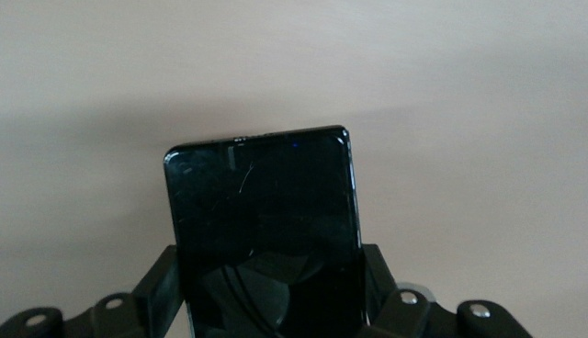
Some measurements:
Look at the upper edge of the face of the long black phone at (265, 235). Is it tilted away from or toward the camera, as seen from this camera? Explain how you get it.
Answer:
Normal (right, down, forward): x=-0.03, y=0.19, z=-0.98
Result: toward
